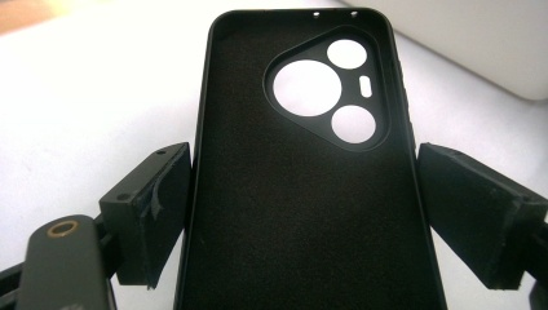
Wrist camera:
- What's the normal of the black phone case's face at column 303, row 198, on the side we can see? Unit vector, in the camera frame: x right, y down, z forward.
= x=-0.01, y=-0.41, z=-0.91
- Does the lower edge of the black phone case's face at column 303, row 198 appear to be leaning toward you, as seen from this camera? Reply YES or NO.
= YES
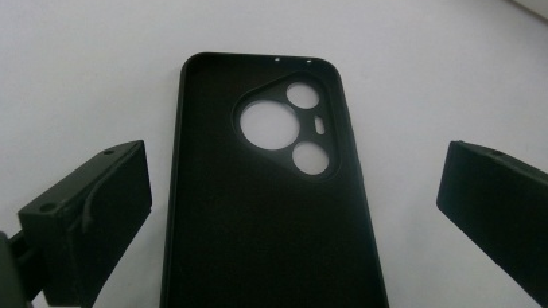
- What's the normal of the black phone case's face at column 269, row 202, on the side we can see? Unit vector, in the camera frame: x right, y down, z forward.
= x=0.17, y=-0.44, z=-0.88
